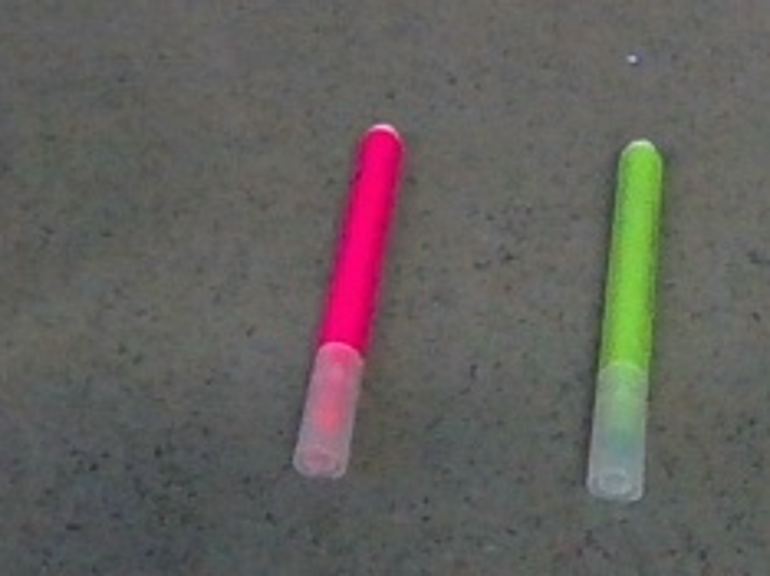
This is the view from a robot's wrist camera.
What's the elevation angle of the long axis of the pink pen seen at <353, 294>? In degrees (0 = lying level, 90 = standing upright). 3 degrees
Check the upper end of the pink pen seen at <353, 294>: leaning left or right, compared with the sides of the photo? Right
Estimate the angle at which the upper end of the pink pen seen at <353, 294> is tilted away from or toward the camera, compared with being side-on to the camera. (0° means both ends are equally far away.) 37 degrees away
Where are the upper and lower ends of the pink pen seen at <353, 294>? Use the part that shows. <384, 125> and <318, 477>
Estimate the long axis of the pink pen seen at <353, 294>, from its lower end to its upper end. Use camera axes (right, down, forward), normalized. (0.14, -0.79, 0.60)
